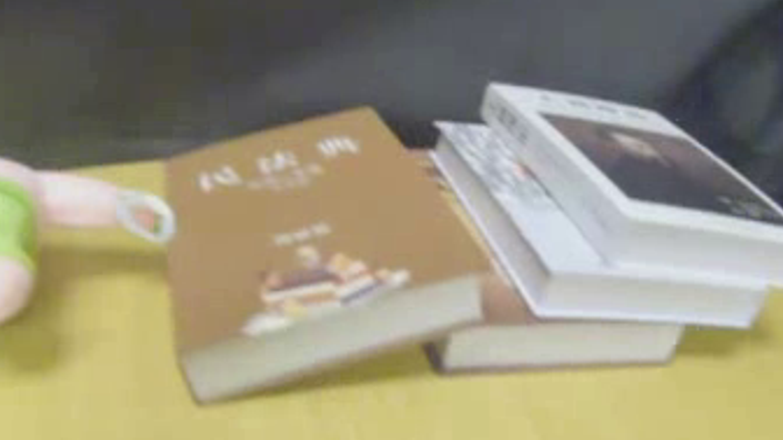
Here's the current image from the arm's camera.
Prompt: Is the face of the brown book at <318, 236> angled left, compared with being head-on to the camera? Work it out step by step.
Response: Normal (right, down, forward): x=-0.13, y=-0.85, z=-0.51
Result: yes

